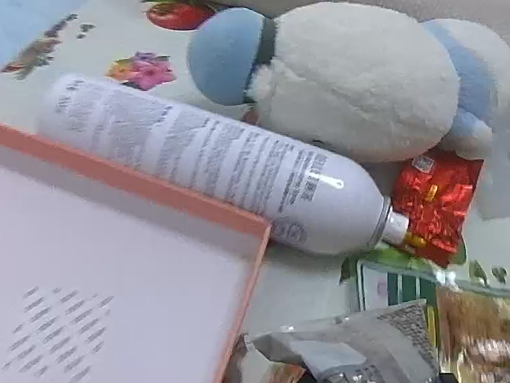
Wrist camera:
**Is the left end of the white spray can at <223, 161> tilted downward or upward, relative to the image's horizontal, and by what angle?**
22° up.

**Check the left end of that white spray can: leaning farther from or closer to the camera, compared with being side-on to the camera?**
Farther.

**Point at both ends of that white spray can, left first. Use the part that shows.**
<46, 90> and <403, 238>

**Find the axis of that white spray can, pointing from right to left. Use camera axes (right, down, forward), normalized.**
x=-0.92, y=-0.39, z=0.09

